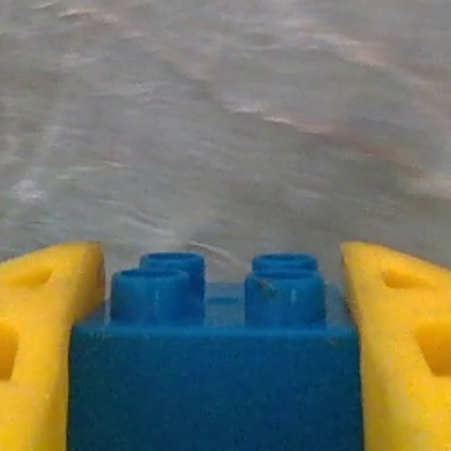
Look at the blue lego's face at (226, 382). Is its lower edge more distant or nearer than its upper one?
More distant.

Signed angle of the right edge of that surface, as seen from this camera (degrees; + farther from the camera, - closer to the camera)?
2

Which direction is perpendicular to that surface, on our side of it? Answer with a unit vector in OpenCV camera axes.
(0.03, 0.08, -1.00)

